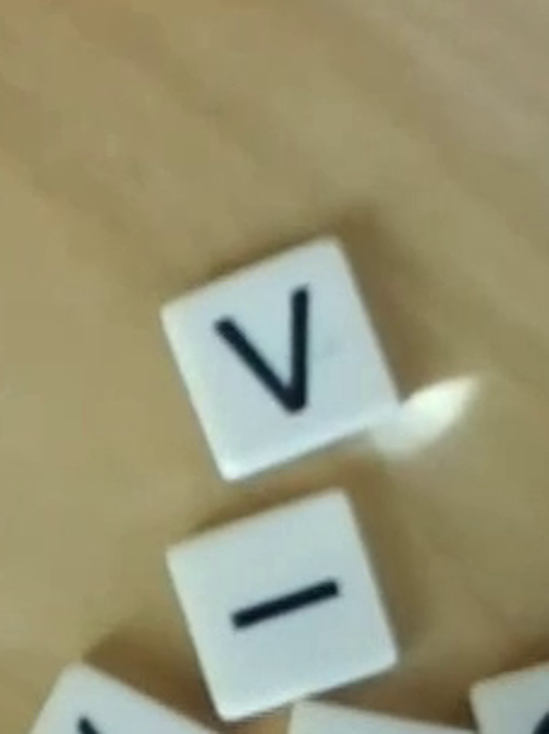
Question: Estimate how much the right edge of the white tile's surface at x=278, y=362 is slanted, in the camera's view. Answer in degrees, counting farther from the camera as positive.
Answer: 3

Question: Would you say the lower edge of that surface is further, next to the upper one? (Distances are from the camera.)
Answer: No

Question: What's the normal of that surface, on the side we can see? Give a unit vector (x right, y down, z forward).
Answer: (0.04, -0.17, -0.98)

